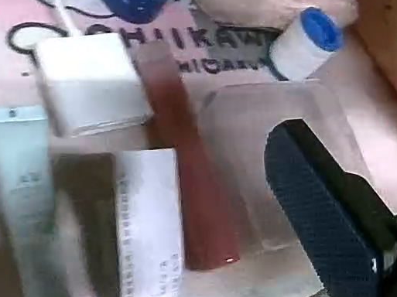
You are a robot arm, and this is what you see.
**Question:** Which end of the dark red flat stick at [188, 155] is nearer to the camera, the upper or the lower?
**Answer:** lower

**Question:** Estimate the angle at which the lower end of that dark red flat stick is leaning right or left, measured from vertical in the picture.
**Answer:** right by 19 degrees

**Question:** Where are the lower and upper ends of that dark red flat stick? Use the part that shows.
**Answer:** [225, 266] and [148, 43]

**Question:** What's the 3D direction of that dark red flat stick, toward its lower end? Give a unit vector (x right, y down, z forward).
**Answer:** [0.33, 0.90, -0.27]

